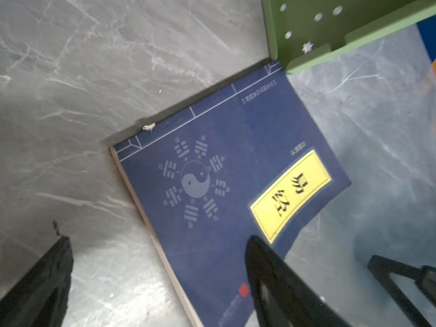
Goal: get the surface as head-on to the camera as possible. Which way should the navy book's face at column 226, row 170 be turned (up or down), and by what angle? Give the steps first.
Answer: Normal (right, down, forward): [0.58, -0.05, -0.81]
Result: turn it 2° down
